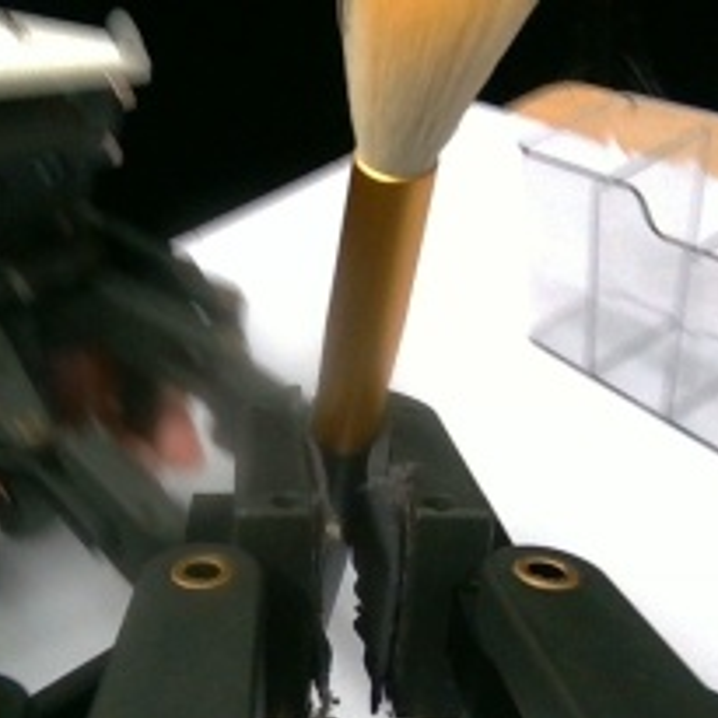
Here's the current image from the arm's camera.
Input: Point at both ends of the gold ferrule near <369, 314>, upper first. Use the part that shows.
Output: <396, 164> and <342, 455>
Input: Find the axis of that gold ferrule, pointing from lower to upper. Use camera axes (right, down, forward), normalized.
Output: (0.14, -0.80, -0.58)
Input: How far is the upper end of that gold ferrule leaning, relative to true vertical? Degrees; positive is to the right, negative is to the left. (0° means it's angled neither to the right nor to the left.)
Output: 18
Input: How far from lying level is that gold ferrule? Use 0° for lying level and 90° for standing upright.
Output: 72 degrees.
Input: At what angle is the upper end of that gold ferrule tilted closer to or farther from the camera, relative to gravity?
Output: Farther by 1 degree.
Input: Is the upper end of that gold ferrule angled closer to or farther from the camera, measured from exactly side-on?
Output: Closer.
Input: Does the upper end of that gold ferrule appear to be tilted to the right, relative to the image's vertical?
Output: Yes.
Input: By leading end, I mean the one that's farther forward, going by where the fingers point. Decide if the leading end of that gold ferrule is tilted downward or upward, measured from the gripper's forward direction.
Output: Down.
